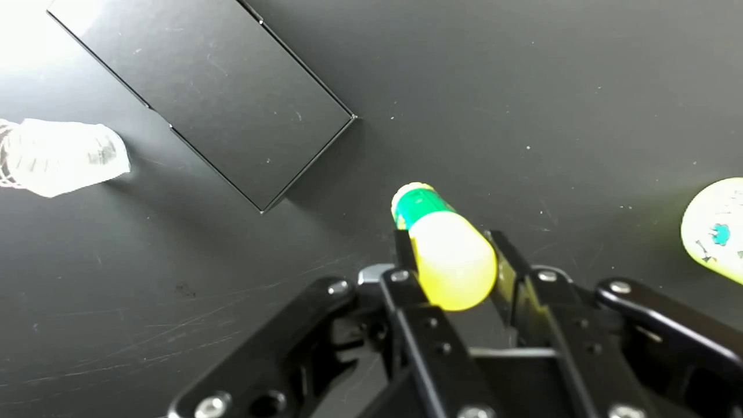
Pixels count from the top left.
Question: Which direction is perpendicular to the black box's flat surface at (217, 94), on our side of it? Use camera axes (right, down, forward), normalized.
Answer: [-0.04, 0.21, -0.98]

